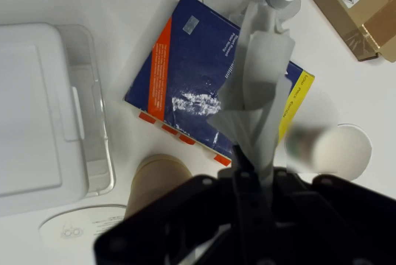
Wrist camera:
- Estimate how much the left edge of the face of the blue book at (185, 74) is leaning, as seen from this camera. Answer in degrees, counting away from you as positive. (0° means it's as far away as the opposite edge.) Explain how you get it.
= Normal (right, down, forward): (0.17, 0.04, -0.98)
Result: -7
